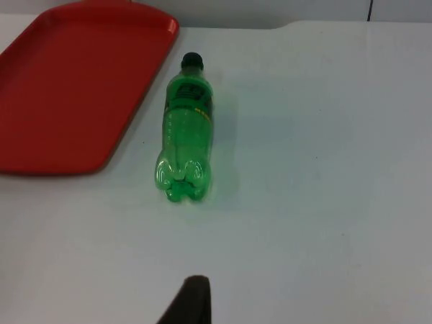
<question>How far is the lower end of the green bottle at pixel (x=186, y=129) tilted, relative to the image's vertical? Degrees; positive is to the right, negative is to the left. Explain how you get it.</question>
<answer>Ends: lower (x=180, y=201); upper (x=192, y=52)
Result: -4</answer>
